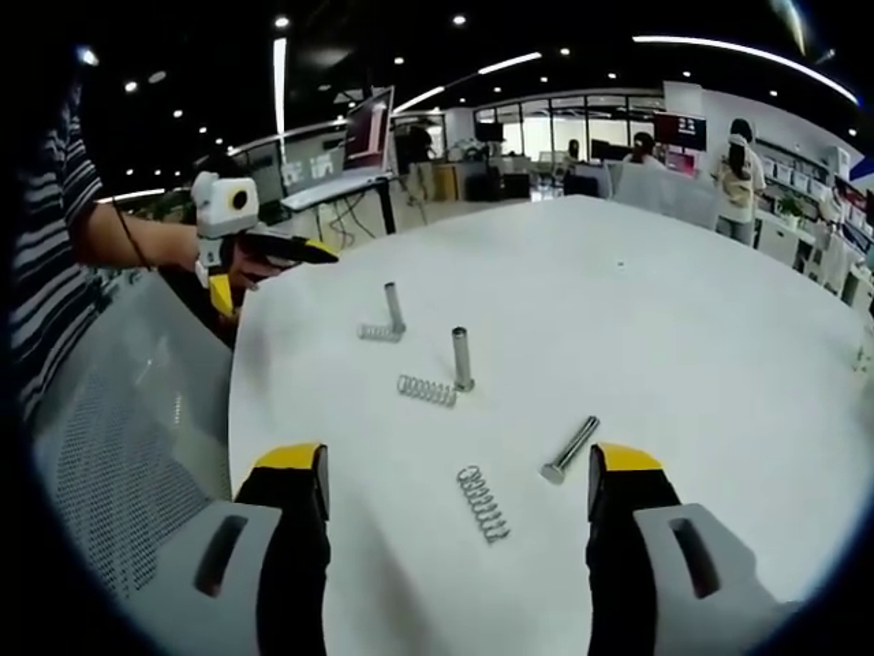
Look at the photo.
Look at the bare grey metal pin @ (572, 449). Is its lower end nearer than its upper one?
Yes.

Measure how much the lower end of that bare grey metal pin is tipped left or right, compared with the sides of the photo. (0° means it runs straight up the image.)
38 degrees left.

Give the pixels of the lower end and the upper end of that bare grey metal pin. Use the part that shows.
(547, 479) and (595, 417)

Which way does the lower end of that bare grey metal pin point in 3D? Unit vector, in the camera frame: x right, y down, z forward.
(-0.76, 0.46, -0.46)

